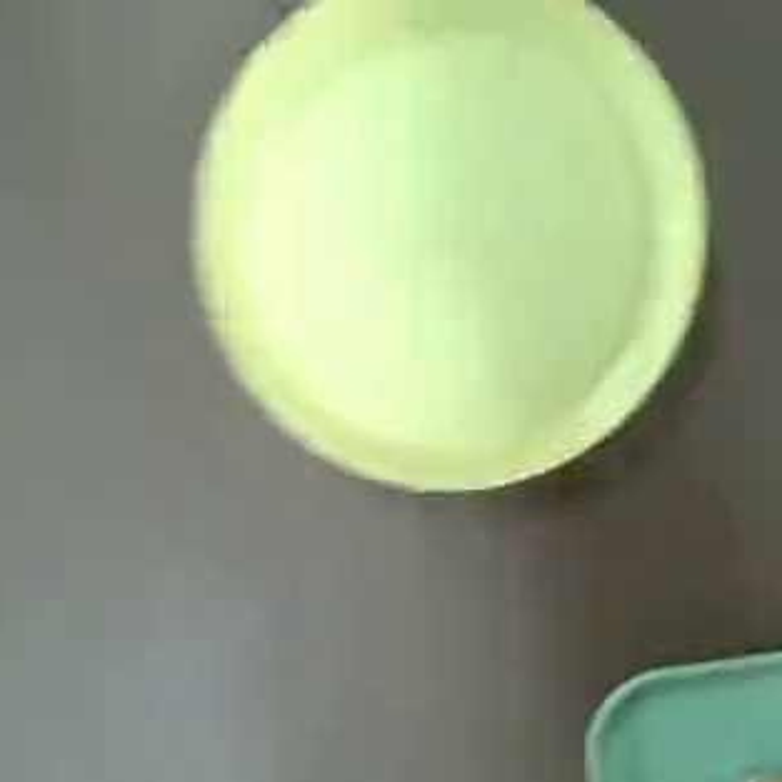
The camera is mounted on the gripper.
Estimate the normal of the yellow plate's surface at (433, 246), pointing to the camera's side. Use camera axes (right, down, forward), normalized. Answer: (-0.06, -0.03, -1.00)
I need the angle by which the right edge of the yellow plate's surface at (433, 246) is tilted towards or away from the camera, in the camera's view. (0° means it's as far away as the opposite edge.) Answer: towards by 1°
